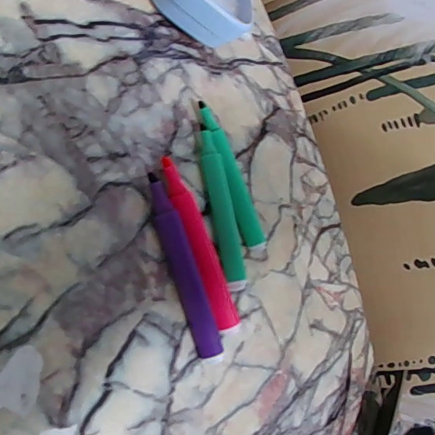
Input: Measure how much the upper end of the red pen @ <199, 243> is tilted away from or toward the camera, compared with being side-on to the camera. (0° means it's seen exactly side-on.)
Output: 6 deg toward
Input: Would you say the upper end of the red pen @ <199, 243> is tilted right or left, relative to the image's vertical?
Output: left
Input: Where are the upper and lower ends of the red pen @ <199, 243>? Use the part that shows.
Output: <165, 156> and <233, 331>
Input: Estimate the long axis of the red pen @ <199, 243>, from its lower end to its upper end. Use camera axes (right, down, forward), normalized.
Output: (-0.35, -0.93, -0.07)
